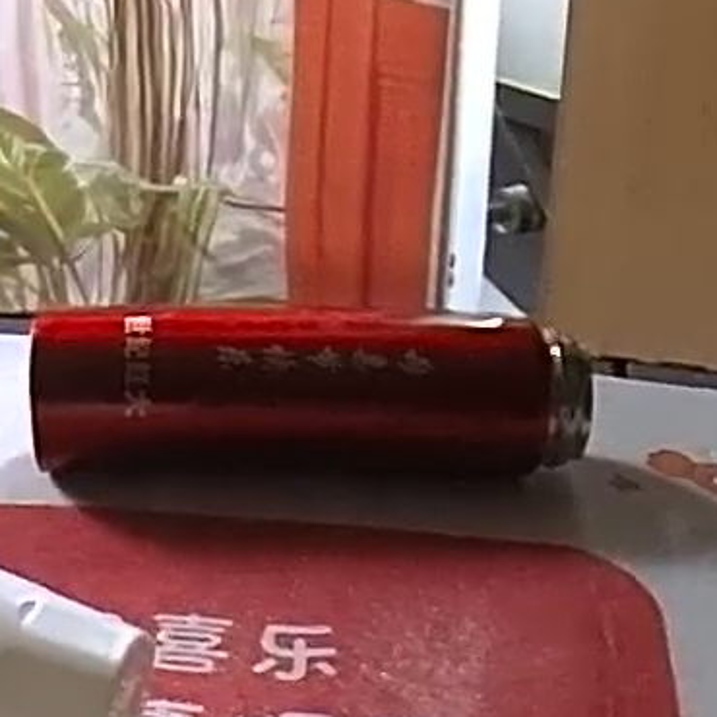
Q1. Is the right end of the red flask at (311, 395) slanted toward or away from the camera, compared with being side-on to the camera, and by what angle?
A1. 3 degrees away

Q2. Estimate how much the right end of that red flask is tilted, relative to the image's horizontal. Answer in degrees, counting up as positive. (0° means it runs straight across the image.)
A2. 0

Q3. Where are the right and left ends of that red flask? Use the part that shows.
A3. (593, 401) and (29, 403)

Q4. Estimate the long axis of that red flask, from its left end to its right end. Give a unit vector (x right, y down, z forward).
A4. (1.00, 0.00, 0.09)

